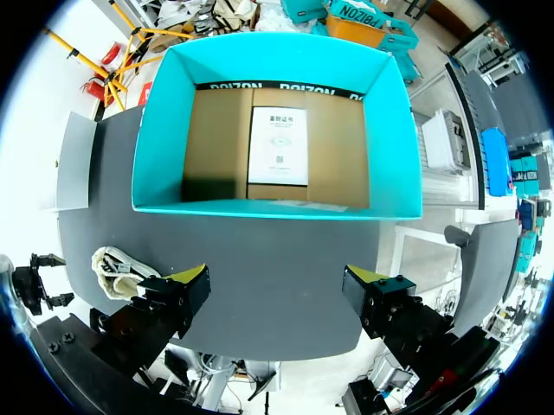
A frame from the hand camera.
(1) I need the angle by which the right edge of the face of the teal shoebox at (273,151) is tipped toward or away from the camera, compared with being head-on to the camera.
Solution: toward by 1°
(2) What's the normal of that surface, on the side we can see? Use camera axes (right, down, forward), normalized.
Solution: [0.00, 0.02, -1.00]
